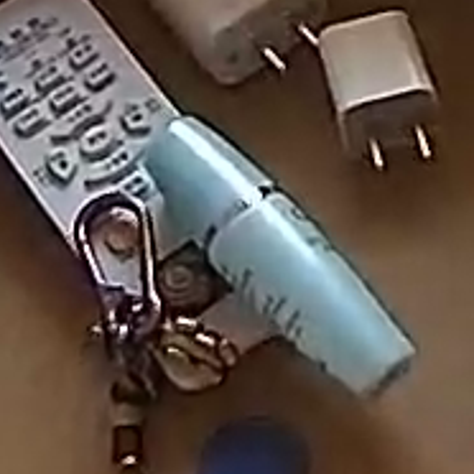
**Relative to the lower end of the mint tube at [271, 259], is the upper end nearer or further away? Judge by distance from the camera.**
Further away

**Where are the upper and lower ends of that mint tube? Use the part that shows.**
[155, 130] and [390, 384]

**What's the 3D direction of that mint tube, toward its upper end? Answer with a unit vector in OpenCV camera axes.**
x=-0.63, y=-0.70, z=0.34

